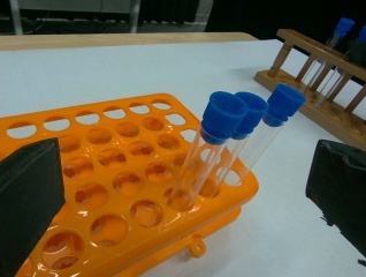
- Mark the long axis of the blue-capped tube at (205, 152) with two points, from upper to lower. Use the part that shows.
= (233, 94) and (177, 211)
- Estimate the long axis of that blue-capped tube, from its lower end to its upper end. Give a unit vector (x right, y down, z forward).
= [0.27, -0.72, -0.64]
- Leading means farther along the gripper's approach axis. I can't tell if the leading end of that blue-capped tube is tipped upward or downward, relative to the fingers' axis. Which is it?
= Down.
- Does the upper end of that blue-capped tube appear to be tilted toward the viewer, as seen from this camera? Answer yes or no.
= Yes.
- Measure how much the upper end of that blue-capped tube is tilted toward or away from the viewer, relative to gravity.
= Toward by 1°.
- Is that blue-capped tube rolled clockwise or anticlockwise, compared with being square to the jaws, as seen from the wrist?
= Clockwise.
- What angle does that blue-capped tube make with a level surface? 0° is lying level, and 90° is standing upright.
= 89°.
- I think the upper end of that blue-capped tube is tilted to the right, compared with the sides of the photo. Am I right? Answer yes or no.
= Yes.
